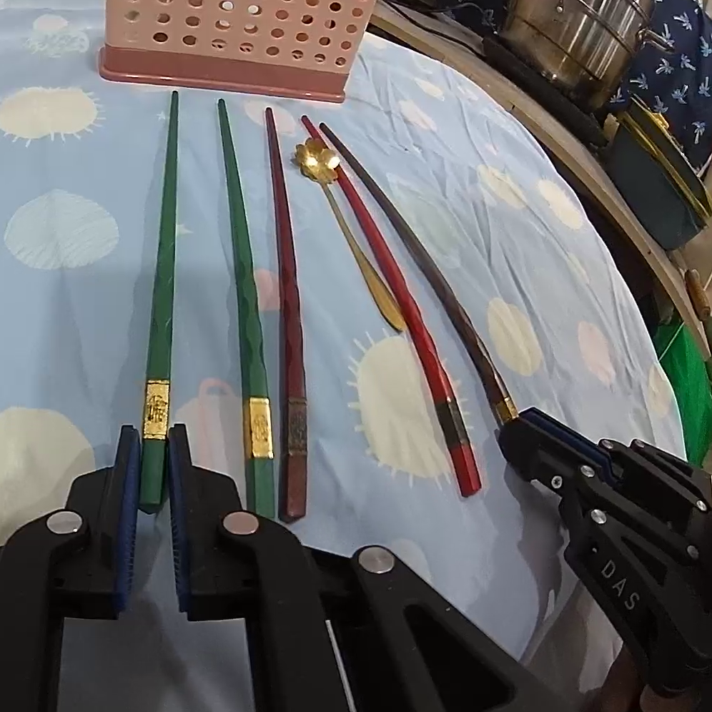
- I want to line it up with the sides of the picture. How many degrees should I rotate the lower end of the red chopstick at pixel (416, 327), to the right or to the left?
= turn it to the left by 23 degrees
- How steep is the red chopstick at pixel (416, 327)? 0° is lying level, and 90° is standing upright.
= 0 degrees
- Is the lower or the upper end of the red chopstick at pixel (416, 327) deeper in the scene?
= the upper end
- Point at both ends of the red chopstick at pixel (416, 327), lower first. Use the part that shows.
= (471, 495) and (335, 167)
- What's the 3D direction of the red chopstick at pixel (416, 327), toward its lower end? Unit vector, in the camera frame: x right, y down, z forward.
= [0.31, 0.87, -0.39]
